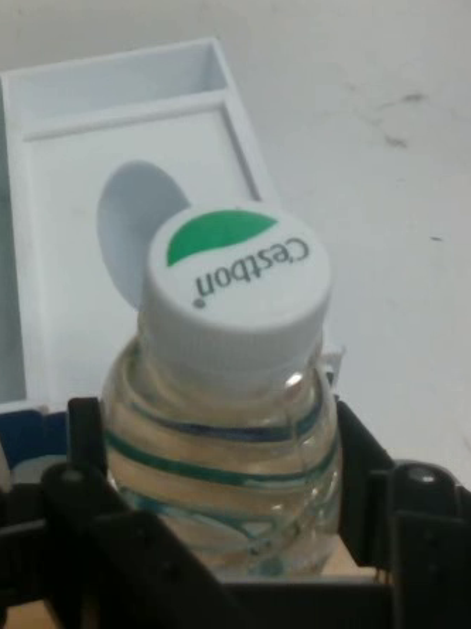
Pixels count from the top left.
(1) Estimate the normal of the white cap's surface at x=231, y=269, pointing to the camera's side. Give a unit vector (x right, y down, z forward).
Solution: [0.06, -0.67, -0.74]
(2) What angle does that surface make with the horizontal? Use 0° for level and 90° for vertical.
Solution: 4 deg
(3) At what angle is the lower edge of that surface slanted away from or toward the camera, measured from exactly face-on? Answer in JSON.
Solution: {"direction": "toward", "degrees": 45}
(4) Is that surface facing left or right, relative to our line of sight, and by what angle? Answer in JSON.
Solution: {"direction": "right", "degrees": 4}
